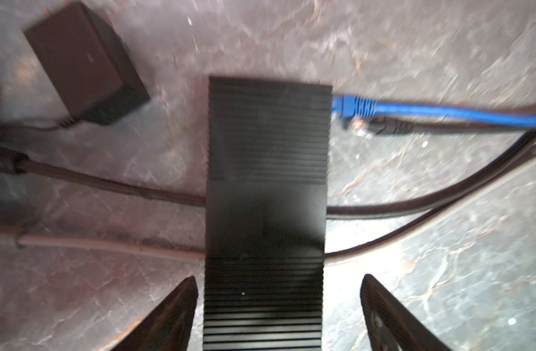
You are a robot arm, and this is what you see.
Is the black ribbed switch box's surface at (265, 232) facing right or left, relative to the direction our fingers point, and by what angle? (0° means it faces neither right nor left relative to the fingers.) 4° right
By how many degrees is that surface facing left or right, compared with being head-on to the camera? 1° right
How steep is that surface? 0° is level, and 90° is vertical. 1°
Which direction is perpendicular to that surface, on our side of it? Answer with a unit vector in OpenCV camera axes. [0.02, 0.00, -1.00]
